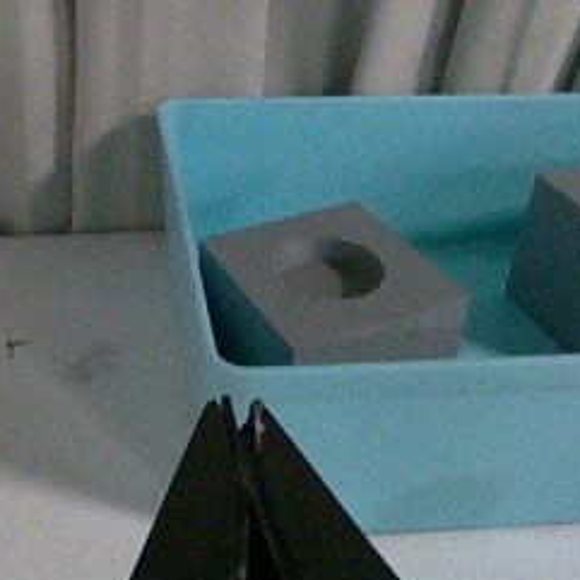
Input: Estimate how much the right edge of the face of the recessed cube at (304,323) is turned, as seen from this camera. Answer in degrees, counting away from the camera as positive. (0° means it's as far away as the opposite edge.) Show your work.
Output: Normal (right, down, forward): x=0.08, y=-0.79, z=-0.61
Result: 8
